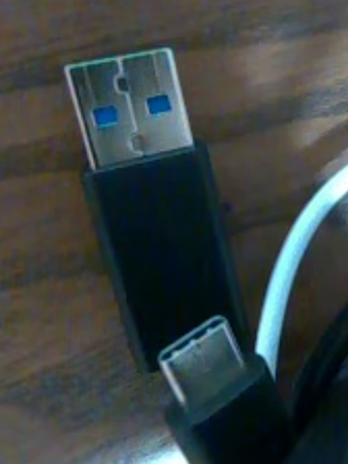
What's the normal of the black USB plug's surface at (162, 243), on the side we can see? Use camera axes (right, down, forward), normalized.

x=0.12, y=0.16, z=-0.98

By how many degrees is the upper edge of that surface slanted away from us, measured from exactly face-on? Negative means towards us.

-10

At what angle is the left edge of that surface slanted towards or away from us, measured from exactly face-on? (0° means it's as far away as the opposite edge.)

6° towards

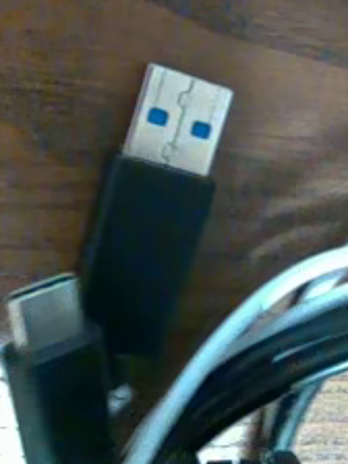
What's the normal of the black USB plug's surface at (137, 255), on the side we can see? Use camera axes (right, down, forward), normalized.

x=0.23, y=0.31, z=-0.92

